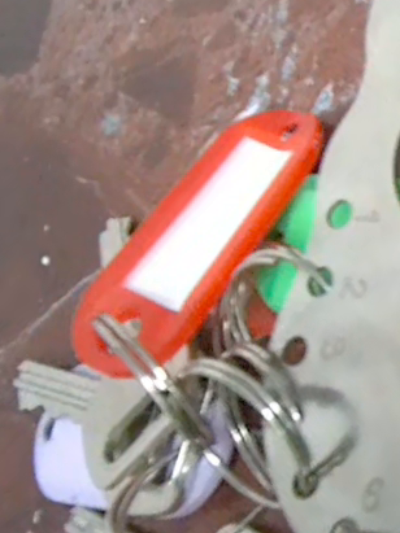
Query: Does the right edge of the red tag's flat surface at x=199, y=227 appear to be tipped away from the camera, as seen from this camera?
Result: No
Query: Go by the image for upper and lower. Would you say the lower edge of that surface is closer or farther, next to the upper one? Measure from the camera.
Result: Closer
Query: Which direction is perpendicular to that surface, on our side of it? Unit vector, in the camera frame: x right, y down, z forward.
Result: (-0.59, -0.45, -0.67)
